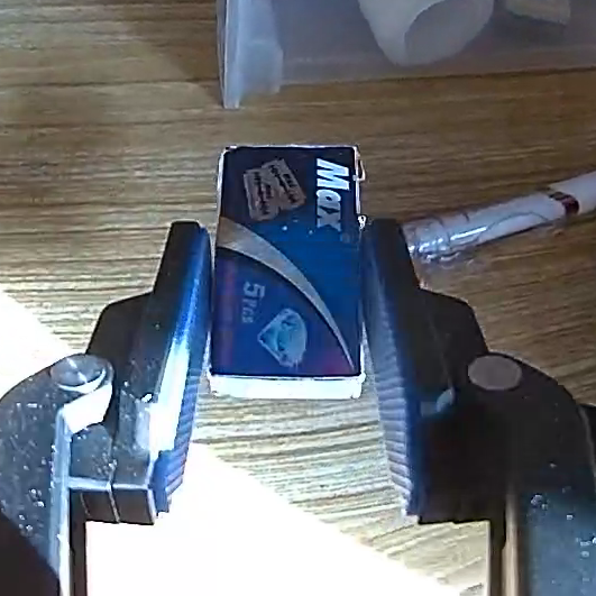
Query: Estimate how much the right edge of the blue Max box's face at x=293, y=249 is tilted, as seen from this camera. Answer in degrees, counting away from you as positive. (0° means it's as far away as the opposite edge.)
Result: 3
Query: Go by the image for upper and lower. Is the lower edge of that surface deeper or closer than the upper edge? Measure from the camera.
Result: Closer
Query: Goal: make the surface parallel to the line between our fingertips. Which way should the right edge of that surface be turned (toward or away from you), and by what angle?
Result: Turn it toward me by 2 degrees
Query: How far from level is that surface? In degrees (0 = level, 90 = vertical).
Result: 3 degrees
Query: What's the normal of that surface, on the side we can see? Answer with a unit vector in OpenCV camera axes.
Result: x=0.06, y=-0.39, z=-0.92
